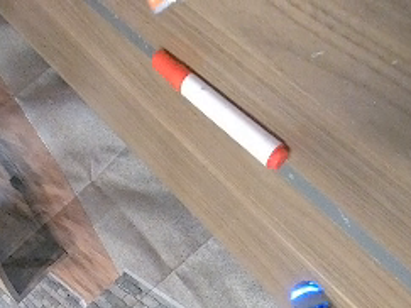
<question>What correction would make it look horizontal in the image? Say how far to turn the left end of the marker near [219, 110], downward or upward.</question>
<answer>turn it down by 40°</answer>
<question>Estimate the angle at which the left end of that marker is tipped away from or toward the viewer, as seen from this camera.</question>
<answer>away by 31°</answer>
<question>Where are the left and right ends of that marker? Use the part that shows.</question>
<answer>[153, 55] and [283, 163]</answer>
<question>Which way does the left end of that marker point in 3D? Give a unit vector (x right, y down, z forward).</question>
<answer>(-0.68, -0.55, 0.48)</answer>
